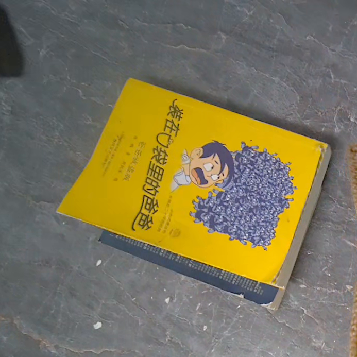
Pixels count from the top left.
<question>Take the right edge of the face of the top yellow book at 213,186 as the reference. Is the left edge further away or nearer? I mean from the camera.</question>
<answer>further away</answer>
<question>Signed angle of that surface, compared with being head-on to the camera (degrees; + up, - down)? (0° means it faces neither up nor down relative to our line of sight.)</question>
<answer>25</answer>
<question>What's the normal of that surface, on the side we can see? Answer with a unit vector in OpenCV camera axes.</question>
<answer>[-0.52, -0.37, -0.77]</answer>
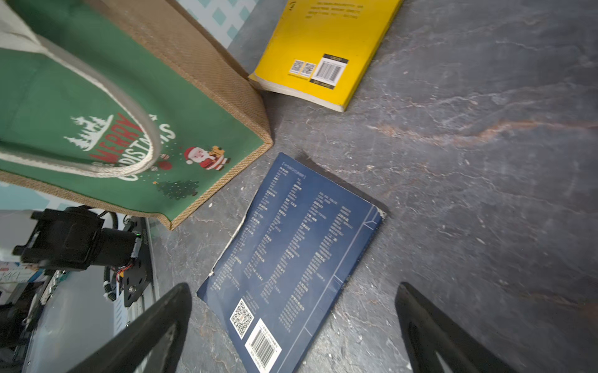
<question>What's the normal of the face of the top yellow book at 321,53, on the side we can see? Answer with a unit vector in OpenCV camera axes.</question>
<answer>[-0.34, -0.23, -0.91]</answer>
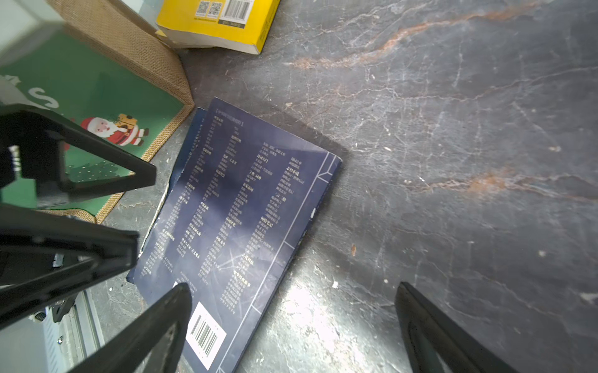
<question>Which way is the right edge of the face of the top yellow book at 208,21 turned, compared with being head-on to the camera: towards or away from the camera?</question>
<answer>towards</answer>
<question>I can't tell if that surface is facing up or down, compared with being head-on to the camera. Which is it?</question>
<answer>up</answer>
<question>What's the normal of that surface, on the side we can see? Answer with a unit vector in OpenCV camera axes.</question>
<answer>[-0.23, -0.10, -0.97]</answer>
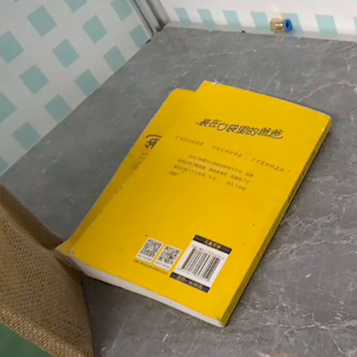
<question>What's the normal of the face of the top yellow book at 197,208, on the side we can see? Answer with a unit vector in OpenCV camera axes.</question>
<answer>[-0.28, -0.64, -0.72]</answer>
